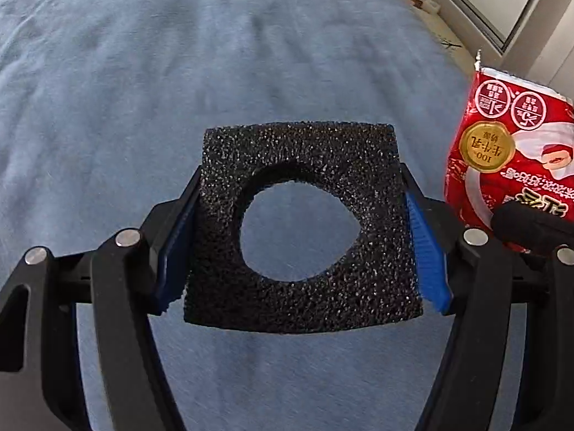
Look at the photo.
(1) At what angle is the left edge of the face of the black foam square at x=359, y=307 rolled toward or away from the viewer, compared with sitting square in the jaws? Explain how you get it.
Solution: Normal (right, down, forward): (0.03, -0.32, -0.95)
Line between the fingertips: (1.00, 0.01, -0.03)
Result: 3° toward
